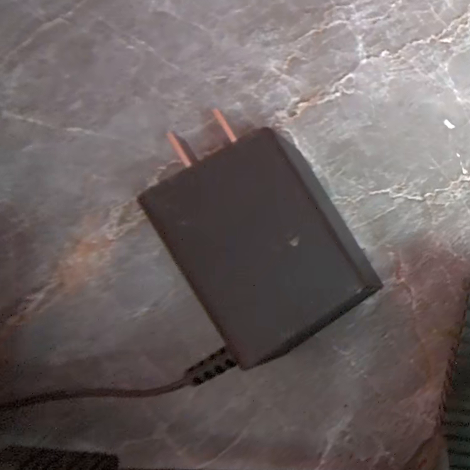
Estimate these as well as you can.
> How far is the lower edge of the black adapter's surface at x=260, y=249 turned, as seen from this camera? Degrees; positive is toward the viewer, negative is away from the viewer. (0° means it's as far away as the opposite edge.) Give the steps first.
Normal (right, down, forward): (-0.41, -0.11, -0.90)
Result: 5
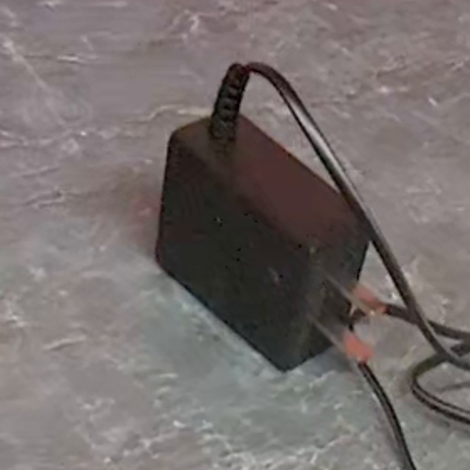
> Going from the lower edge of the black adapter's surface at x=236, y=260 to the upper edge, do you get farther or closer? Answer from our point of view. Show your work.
Normal (right, down, forward): (-0.67, 0.26, -0.70)
Result: Closer.
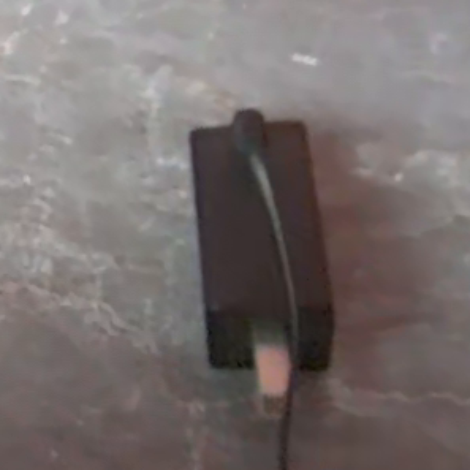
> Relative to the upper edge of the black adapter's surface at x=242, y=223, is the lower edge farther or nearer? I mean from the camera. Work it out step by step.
Normal (right, down, forward): (0.07, -0.47, -0.88)
Result: Nearer.
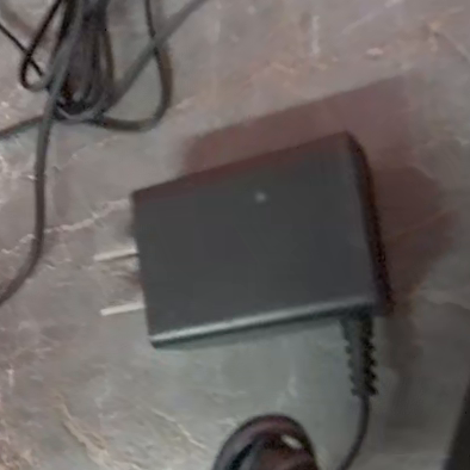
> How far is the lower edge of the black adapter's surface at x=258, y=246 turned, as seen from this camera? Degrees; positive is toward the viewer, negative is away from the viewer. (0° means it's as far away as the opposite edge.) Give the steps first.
Normal (right, down, forward): (-0.35, -0.12, -0.93)
Result: 7
